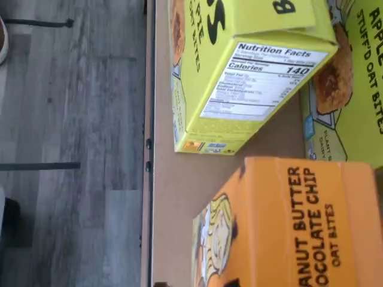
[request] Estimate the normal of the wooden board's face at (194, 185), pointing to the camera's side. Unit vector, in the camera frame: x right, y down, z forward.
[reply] [0.10, -0.35, -0.93]
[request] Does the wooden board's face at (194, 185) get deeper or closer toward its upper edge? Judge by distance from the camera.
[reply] Deeper.
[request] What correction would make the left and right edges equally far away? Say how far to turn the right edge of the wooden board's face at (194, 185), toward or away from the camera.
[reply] Turn it toward the camera by 6°.
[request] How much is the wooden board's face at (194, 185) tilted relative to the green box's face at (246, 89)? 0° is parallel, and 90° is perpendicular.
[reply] 90°.
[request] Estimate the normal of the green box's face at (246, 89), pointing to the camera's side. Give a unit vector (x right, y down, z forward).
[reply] [0.00, 0.94, -0.35]
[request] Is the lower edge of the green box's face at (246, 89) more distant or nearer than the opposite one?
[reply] More distant.
